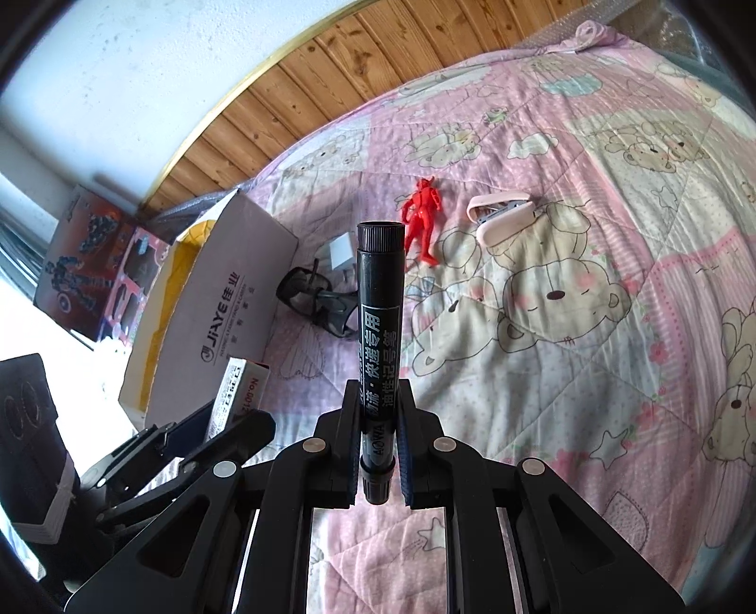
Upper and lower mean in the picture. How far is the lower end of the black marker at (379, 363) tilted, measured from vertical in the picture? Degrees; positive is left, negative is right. 0
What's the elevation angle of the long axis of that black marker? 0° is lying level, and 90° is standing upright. 42°.
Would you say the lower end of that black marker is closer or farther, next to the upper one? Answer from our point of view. Farther.
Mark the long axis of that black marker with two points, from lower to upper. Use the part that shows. (379, 504) and (378, 221)
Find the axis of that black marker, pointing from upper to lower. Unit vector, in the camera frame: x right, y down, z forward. [0.01, 0.93, 0.36]
